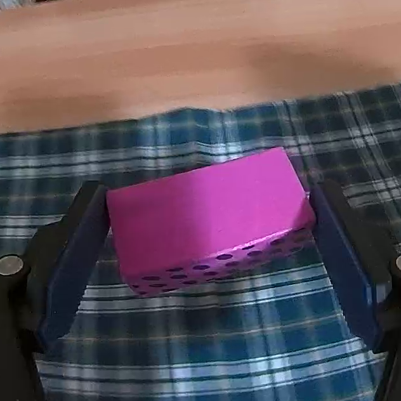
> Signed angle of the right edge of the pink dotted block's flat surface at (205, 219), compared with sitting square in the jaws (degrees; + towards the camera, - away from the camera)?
2
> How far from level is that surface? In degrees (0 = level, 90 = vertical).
4°.
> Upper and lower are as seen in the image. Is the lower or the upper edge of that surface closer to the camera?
The lower edge.
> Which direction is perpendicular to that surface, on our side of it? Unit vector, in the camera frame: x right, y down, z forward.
(-0.05, -0.47, -0.88)
